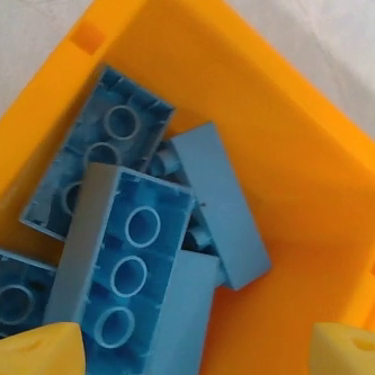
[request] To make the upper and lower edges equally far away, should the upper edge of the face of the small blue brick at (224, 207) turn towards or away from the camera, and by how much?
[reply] 0 degrees.
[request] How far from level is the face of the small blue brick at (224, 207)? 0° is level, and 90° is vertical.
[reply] 0 degrees.
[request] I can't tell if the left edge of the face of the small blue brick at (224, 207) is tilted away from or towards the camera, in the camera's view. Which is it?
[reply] Towards.
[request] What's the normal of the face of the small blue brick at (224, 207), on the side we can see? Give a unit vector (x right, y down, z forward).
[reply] [0.39, -0.05, -0.92]
